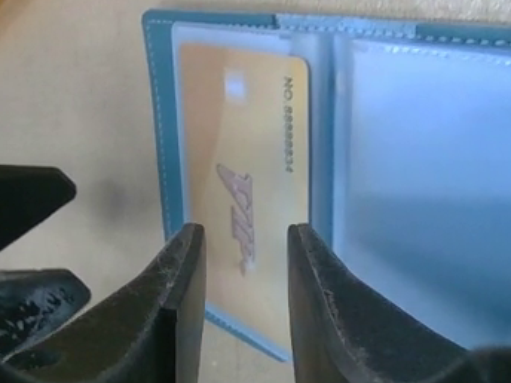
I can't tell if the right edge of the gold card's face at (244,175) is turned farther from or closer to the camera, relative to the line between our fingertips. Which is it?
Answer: closer
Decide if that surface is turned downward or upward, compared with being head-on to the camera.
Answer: down
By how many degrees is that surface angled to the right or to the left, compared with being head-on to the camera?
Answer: 50 degrees left
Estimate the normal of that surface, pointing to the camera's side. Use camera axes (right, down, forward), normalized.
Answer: [-0.73, 0.25, -0.63]
